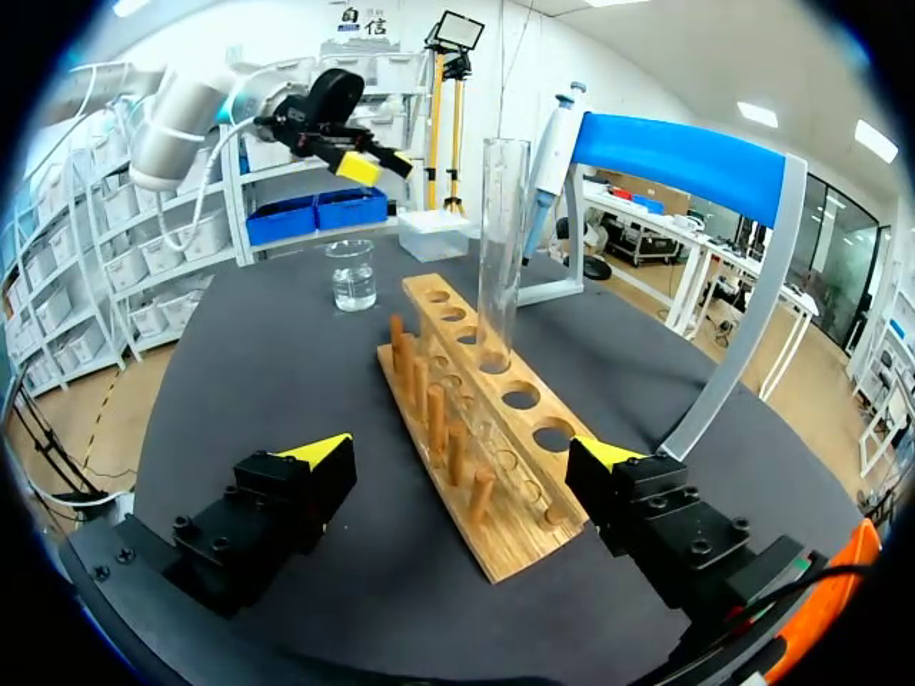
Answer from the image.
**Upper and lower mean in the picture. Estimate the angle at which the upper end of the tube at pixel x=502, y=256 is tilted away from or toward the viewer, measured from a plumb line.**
toward the viewer by 4 degrees

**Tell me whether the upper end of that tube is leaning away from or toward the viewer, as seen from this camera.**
toward the viewer

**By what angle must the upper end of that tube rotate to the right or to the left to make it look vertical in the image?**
turn it to the left by 3 degrees

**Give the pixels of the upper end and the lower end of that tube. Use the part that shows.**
x=505, y=139 and x=494, y=373

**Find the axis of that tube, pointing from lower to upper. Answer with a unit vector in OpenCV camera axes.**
(-0.03, -0.77, -0.64)

